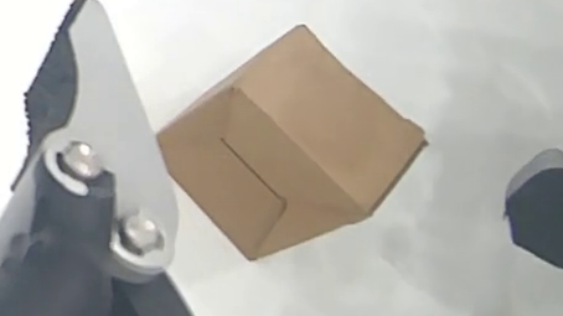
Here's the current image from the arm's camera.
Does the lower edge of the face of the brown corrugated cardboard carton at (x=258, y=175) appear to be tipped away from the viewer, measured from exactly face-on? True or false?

true

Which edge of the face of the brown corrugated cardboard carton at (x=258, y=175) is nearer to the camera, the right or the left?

right

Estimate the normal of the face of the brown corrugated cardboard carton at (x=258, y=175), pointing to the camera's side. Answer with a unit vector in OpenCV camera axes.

x=-0.41, y=0.49, z=-0.76

